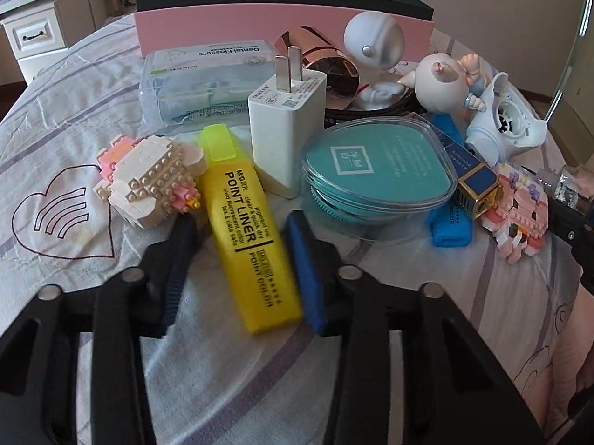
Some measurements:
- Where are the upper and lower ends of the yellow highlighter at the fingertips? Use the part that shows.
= (213, 124) and (277, 327)
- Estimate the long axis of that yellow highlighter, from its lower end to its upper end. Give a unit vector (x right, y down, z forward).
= (-0.36, -0.86, 0.37)
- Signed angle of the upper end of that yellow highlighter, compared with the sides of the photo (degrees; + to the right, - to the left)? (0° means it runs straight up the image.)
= -17
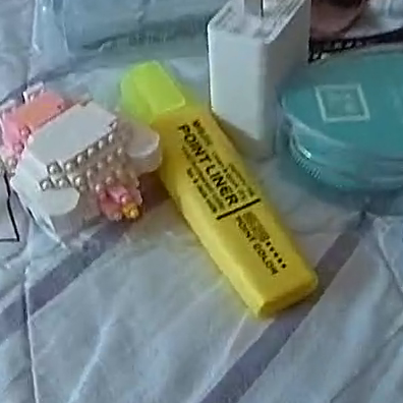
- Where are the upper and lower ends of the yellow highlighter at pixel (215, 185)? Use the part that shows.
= (142, 62) and (288, 308)
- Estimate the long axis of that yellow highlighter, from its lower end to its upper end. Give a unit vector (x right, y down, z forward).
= (-0.43, -0.76, 0.49)
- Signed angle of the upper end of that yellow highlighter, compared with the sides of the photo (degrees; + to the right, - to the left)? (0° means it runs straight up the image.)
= -31
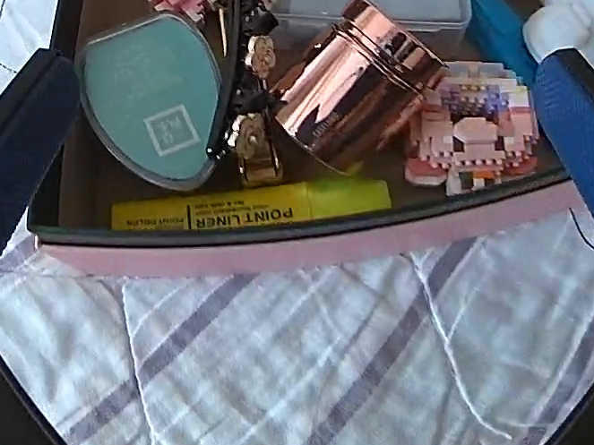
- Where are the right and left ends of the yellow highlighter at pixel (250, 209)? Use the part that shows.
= (389, 189) and (110, 217)
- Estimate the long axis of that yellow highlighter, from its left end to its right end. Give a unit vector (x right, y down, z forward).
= (0.99, -0.14, -0.04)
